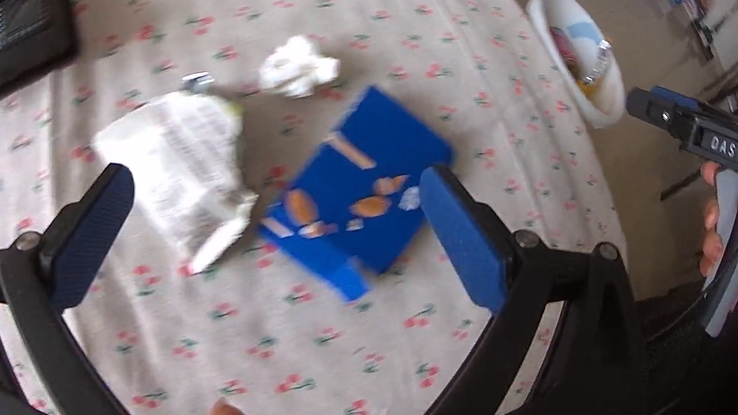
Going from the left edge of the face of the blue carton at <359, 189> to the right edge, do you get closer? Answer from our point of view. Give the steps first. Normal (right, down, forward): (0.36, -0.11, -0.93)
Result: no
